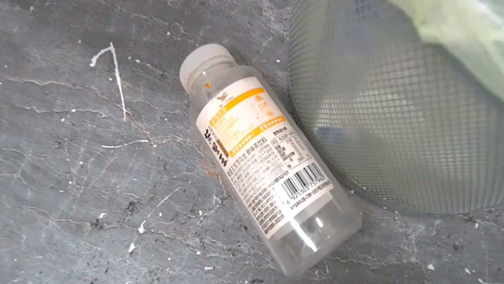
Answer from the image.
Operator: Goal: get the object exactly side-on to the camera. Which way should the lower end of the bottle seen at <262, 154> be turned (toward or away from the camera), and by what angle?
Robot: turn it away from the camera by 20 deg
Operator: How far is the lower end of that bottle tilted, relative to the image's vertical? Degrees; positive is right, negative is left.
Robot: 32
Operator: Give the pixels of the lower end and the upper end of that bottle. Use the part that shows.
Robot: <326, 255> and <195, 49>
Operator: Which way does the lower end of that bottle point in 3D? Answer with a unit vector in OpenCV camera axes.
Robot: x=0.52, y=0.78, z=-0.35
